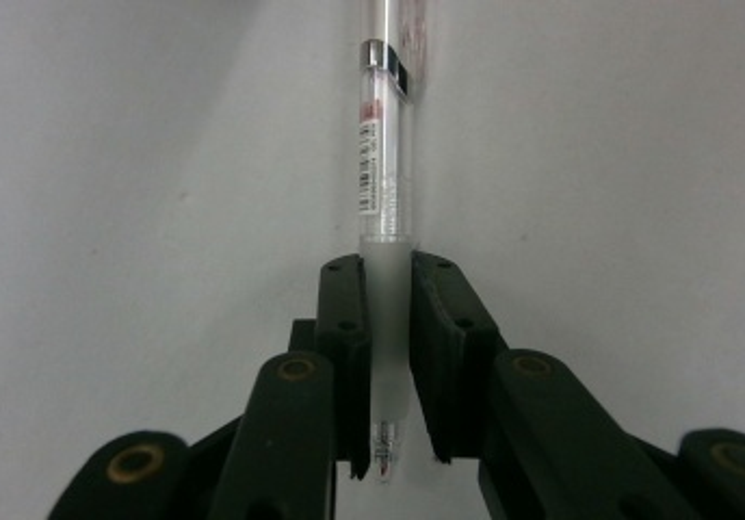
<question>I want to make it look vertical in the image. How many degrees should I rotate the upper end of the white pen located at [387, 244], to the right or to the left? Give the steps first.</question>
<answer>Ends: upper [383, 0]; lower [390, 480]
Result: turn it 1 degree right</answer>
